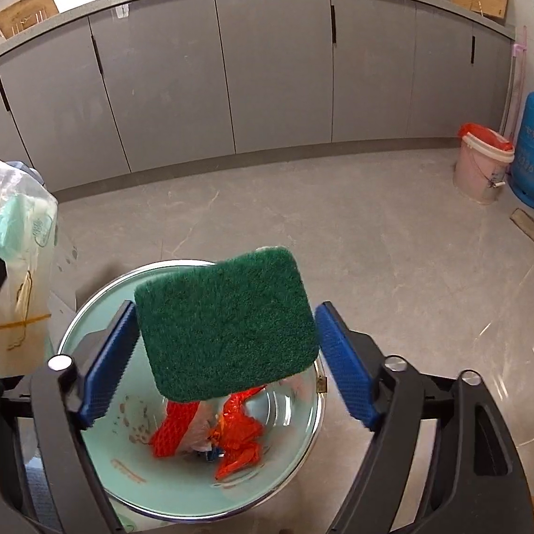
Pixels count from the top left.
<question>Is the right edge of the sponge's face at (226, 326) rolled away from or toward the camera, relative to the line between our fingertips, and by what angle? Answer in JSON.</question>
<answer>{"direction": "away", "degrees": 3}</answer>
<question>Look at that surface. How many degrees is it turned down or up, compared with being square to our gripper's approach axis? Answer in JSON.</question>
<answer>{"direction": "up", "degrees": 32}</answer>
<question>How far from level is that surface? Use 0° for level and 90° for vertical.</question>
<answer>32 deg.</answer>
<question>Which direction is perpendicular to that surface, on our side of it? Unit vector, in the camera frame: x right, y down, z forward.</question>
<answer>(0.20, -0.18, -0.96)</answer>
